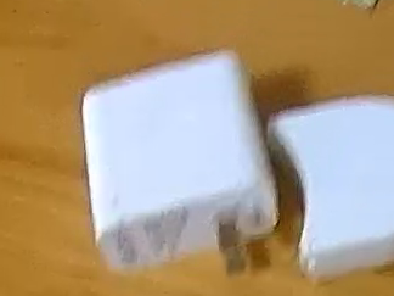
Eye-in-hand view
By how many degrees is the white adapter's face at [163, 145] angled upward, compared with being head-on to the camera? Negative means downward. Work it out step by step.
Normal (right, down, forward): (-0.17, -0.57, -0.81)
Result: 36
